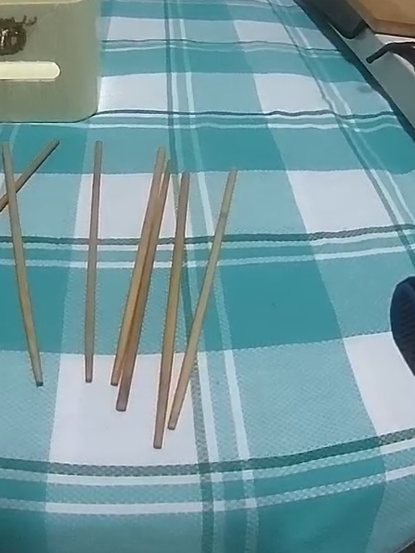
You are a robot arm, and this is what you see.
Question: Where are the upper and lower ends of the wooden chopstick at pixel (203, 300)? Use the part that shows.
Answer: (233, 168) and (169, 429)

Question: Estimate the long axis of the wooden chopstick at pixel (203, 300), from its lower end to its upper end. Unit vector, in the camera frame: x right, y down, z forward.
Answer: x=0.18, y=-0.76, z=0.63

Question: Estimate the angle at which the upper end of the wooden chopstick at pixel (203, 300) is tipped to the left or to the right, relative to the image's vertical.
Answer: 14° to the right

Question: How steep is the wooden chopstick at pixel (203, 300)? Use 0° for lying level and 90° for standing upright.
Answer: 1°

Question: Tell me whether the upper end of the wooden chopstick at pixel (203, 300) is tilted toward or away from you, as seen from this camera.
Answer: away from me

